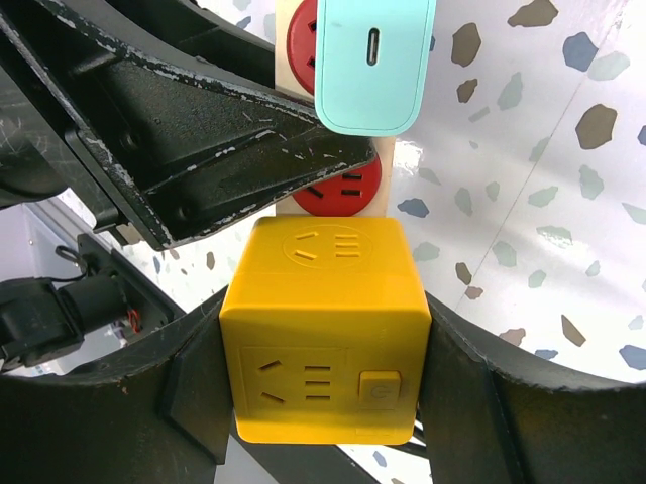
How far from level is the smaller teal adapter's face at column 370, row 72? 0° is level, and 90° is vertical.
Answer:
36°
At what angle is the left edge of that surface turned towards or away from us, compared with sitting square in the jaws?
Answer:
Towards by 1°
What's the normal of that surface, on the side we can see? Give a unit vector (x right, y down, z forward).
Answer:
[-0.01, 0.41, -0.91]
